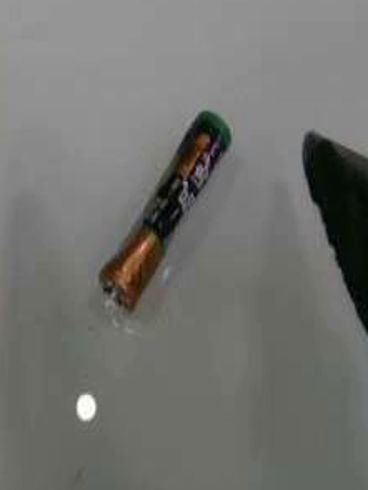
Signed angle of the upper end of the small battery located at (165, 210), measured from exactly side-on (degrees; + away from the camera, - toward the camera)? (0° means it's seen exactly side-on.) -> 24
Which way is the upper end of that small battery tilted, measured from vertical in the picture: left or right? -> Right.
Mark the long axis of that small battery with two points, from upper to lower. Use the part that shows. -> (221, 117) and (110, 301)
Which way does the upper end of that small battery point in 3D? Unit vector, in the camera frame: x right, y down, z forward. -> (0.56, -0.73, 0.39)
